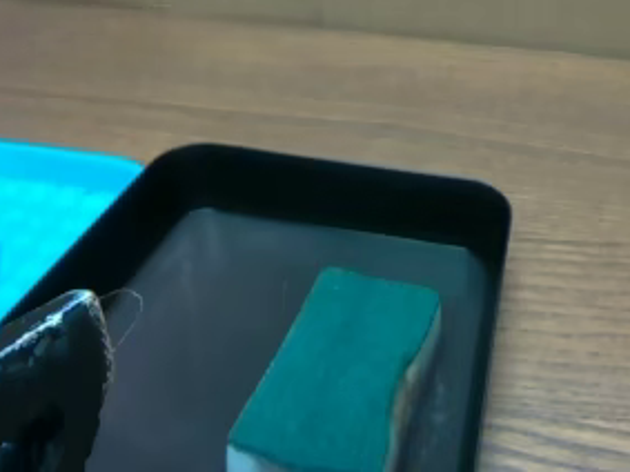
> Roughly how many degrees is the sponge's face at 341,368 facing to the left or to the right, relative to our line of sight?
0 degrees
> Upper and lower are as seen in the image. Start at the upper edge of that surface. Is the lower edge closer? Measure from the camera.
Yes
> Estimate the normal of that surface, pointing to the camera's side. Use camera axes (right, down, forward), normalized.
[-0.02, -0.77, -0.64]
